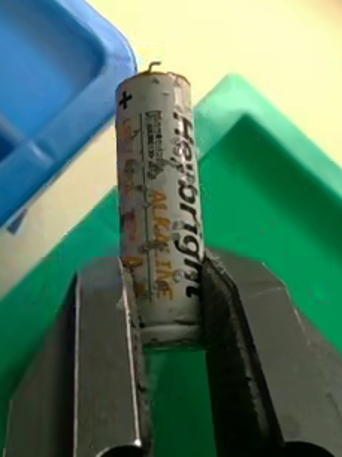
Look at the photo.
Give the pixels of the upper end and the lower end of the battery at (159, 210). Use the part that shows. (152, 70) and (167, 348)
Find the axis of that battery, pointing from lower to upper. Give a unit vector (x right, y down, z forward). (-0.05, -0.89, 0.44)
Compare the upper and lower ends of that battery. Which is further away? upper
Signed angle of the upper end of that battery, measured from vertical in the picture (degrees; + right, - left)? -3
